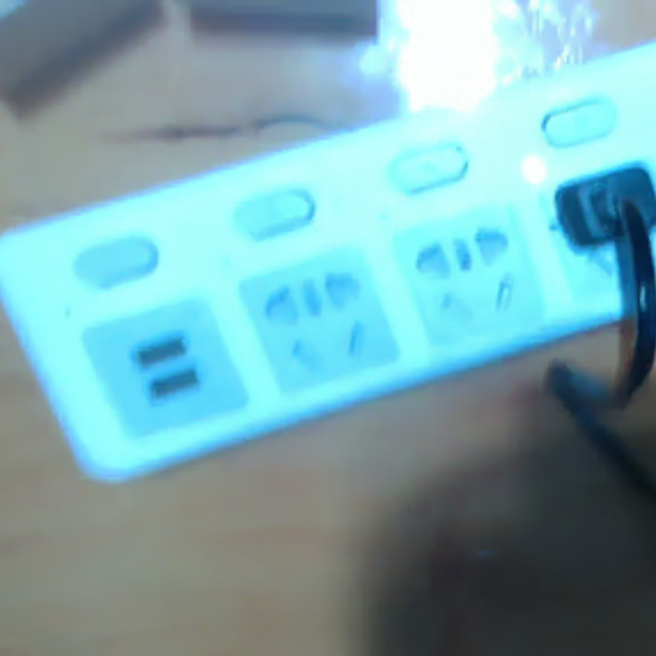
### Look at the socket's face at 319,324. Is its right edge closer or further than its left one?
Closer

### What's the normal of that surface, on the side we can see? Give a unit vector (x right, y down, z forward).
x=-0.17, y=0.14, z=-0.98

